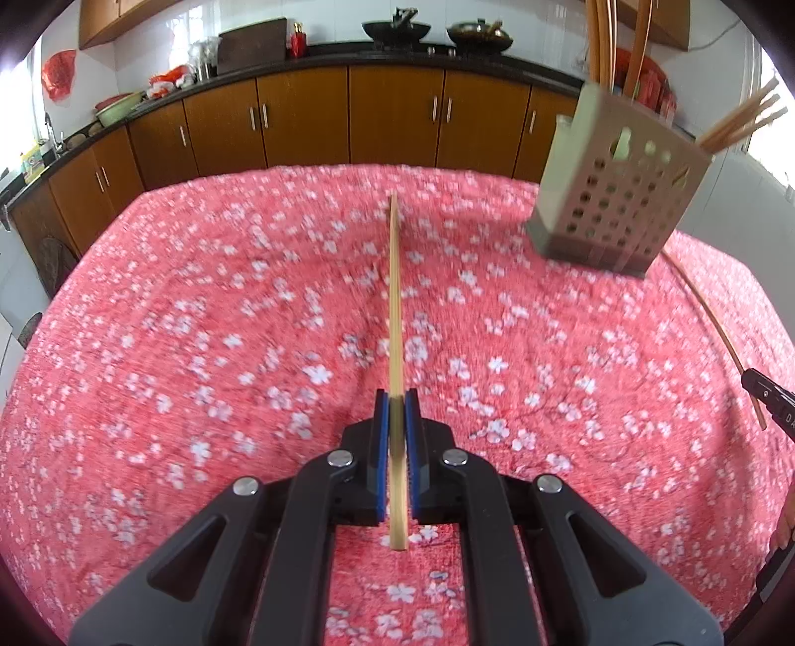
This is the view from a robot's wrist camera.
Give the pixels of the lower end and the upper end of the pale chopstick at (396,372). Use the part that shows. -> (400,550) and (393,193)
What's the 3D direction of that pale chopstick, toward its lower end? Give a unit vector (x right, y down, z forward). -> [0.02, 0.71, -0.71]
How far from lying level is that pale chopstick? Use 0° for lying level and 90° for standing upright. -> 6°
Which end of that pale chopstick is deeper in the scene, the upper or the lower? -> Upper
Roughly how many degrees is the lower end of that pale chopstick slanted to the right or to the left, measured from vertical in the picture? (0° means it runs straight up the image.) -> 1° right
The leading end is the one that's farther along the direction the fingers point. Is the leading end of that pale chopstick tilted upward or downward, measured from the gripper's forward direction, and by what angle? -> 30° up
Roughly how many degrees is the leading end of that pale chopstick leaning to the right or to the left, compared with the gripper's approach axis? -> 1° left
